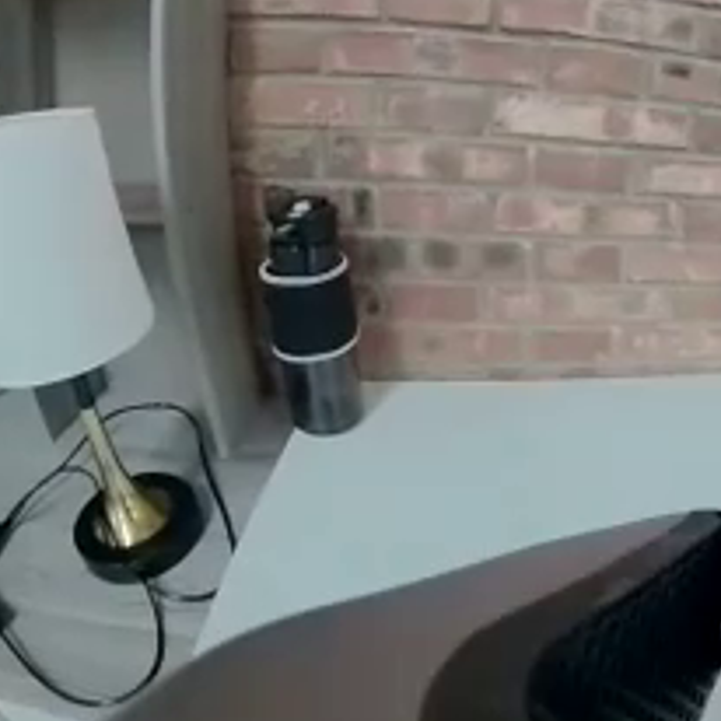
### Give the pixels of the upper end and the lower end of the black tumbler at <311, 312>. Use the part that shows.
<303, 189> and <328, 434>

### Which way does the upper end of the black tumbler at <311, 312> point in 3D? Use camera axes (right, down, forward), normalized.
x=-0.09, y=-0.88, z=-0.46

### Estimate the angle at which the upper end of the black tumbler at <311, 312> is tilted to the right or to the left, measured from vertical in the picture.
6° to the left

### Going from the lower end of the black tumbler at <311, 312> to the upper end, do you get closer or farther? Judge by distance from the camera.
closer

